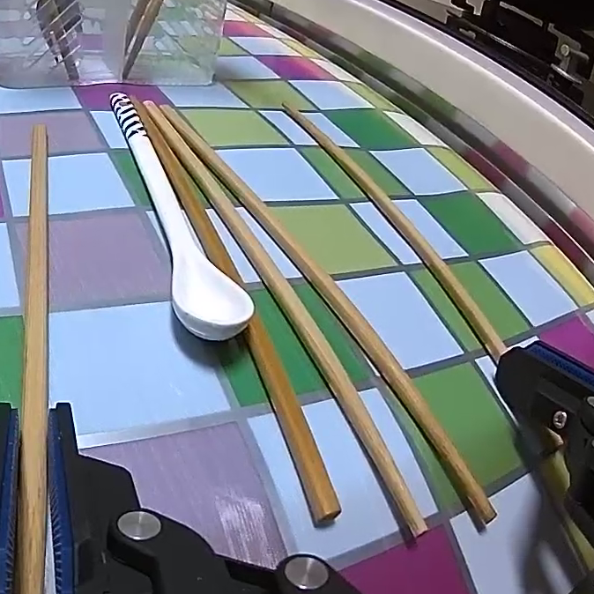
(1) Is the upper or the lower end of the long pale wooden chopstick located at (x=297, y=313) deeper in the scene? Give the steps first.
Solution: Ends: upper (x=146, y=106); lower (x=418, y=535)
Axis, lower to upper (right, down, forward): [-0.48, -0.68, 0.56]
Result: Upper
